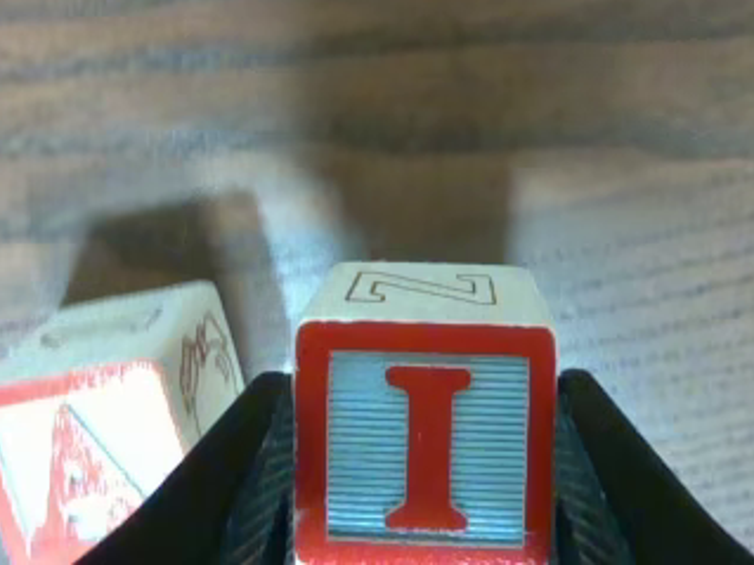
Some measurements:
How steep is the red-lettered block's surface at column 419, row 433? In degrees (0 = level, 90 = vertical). 16°
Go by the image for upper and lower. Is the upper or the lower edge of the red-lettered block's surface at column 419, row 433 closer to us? upper
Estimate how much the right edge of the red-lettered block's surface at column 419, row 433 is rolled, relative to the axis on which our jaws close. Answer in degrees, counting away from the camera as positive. -2
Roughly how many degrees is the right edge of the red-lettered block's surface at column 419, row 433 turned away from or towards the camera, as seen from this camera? towards by 1°
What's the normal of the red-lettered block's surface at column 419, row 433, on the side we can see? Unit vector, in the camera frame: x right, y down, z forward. [-0.07, 0.09, -0.99]
